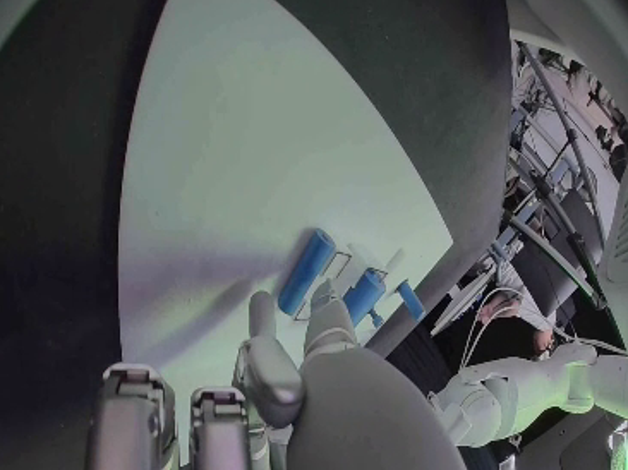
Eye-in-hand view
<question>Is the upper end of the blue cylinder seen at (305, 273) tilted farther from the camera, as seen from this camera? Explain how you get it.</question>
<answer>Ends: upper (328, 235); lower (283, 311)
Axis, lower to upper (right, down, forward): x=0.56, y=-0.78, z=-0.29
Result: No</answer>
